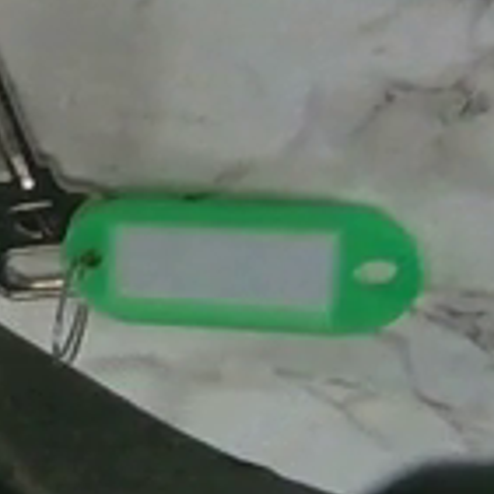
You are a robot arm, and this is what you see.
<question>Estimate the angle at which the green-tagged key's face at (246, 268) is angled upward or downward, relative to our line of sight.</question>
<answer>downward by 38 deg</answer>
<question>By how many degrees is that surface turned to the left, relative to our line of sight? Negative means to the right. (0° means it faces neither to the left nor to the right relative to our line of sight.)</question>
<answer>-1</answer>
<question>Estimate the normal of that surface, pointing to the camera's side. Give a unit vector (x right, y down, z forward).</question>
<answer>[0.01, 0.61, -0.79]</answer>
